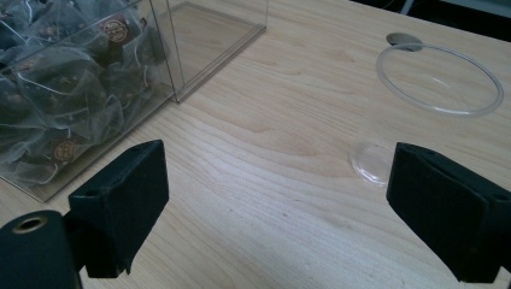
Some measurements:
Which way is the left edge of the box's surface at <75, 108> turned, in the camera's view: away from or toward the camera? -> toward
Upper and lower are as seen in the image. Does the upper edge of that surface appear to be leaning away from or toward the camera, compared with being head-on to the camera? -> toward
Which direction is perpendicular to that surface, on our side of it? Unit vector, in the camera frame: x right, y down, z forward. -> [0.84, 0.40, -0.38]
